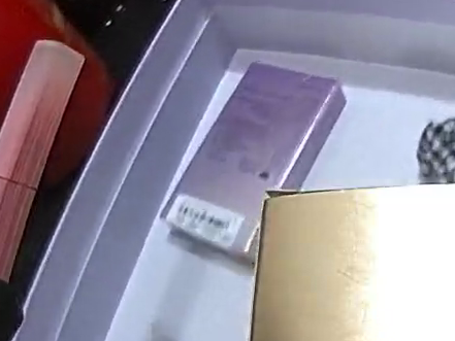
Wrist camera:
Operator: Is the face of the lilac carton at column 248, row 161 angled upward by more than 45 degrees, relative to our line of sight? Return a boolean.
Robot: False
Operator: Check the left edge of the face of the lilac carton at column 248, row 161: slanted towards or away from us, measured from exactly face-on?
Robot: Away.
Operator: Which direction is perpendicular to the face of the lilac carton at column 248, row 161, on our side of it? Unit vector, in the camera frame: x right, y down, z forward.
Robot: (-0.39, -0.47, -0.79)
